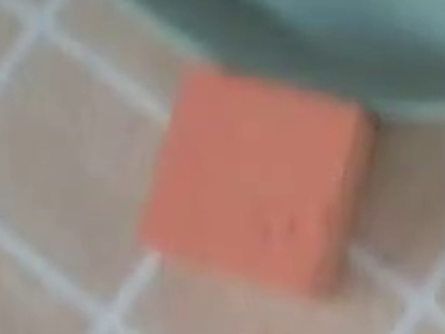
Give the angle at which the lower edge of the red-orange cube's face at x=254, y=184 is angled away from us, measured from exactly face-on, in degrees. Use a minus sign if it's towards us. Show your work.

Normal (right, down, forward): x=-0.18, y=-0.11, z=-0.98
Result: -6

